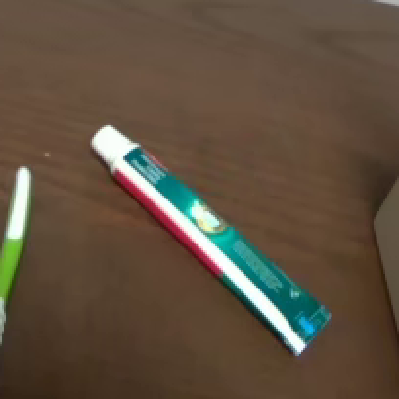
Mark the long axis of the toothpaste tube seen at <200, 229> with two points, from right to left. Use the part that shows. <315, 336> and <97, 132>
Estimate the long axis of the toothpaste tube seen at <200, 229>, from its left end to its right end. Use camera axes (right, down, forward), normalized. [0.73, 0.64, -0.24]
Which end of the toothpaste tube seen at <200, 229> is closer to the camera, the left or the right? Right
